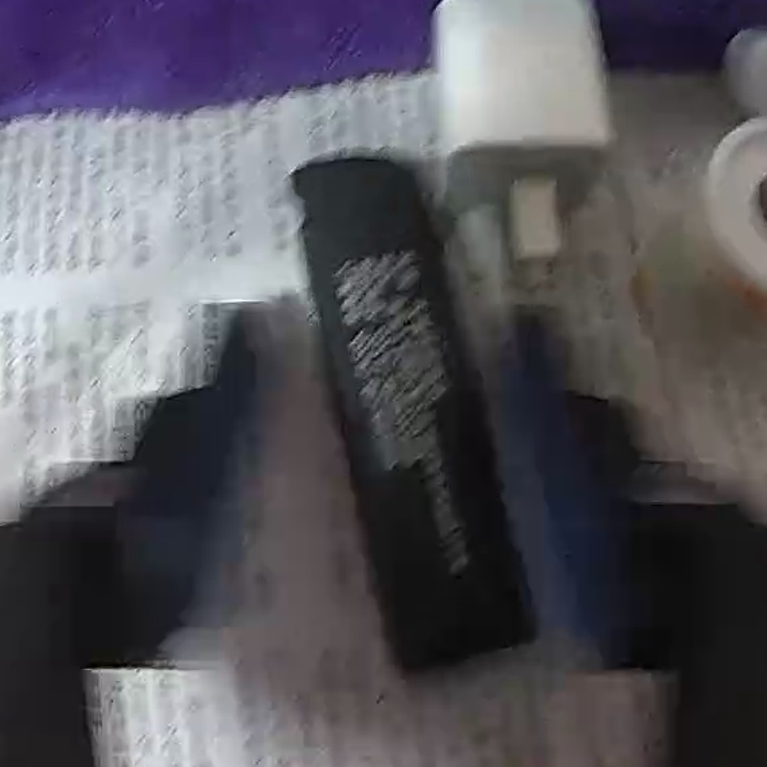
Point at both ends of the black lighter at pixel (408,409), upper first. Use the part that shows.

(354,152) and (463,663)

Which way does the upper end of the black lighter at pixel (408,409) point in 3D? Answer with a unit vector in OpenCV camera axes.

x=-0.19, y=-0.94, z=0.27

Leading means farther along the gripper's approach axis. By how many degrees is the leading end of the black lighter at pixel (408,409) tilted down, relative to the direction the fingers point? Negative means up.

-40

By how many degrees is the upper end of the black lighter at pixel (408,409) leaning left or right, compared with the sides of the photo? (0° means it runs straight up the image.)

12° left

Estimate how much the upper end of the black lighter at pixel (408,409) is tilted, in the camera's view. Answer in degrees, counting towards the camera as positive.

-15

